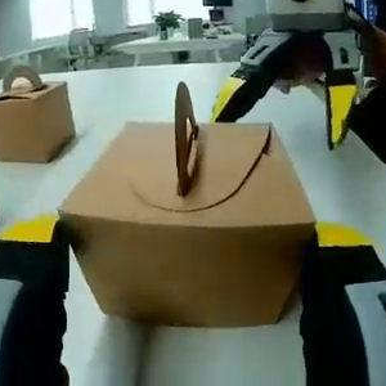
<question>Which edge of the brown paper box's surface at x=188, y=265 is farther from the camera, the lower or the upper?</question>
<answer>Lower.</answer>
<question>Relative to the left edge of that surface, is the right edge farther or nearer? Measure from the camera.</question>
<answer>Nearer.</answer>
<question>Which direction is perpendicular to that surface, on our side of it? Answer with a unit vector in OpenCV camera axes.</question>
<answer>[-0.08, 0.57, -0.82]</answer>
